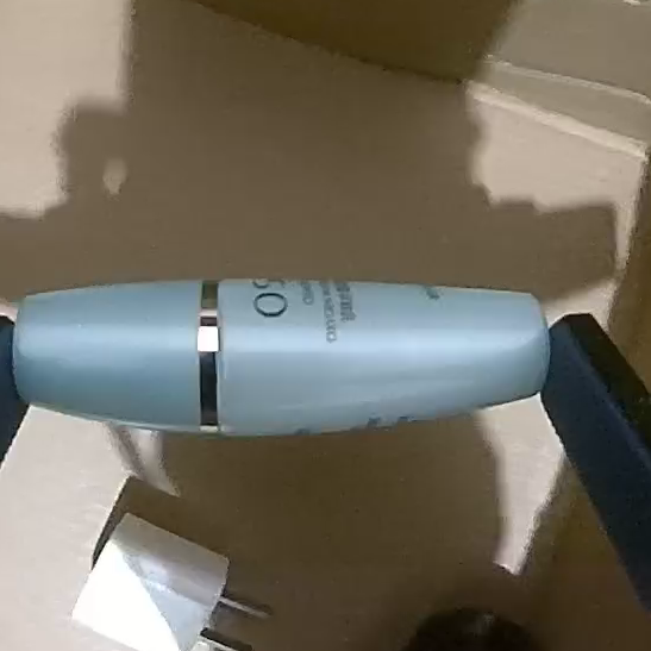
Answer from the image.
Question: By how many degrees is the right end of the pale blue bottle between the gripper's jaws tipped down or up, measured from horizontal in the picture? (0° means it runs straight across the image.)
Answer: 0°

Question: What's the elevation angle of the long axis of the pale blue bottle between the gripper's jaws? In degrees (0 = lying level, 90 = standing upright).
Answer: 3°

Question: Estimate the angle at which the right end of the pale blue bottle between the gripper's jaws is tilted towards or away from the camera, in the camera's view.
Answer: Away by 5°

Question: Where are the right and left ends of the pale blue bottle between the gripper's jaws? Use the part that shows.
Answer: (550, 349) and (9, 351)

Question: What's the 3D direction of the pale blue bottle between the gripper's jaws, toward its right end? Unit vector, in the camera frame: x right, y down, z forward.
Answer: x=0.99, y=-0.01, z=0.13

